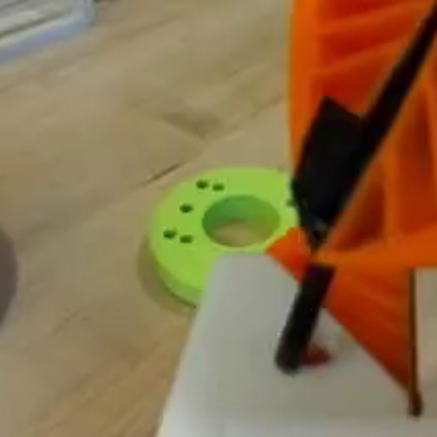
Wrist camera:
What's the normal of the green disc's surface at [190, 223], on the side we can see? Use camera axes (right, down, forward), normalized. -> [-0.07, -0.72, -0.69]
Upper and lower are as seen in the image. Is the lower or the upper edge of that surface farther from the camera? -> The upper edge.
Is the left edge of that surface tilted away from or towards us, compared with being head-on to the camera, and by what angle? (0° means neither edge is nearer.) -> Away from us by 8 degrees.
